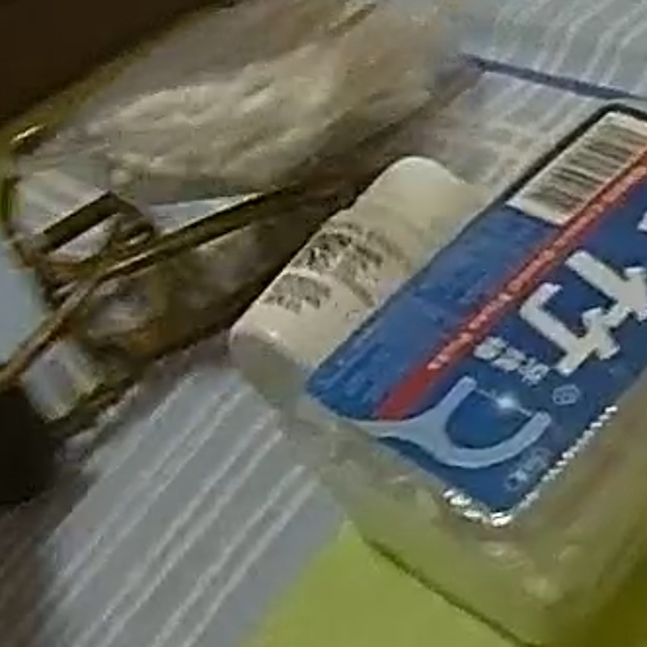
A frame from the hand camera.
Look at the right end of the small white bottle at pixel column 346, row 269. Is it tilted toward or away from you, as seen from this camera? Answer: away from me
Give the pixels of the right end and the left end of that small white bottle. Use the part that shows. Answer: column 453, row 165 and column 243, row 375
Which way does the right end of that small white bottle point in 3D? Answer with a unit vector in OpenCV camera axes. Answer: (0.65, -0.65, 0.40)
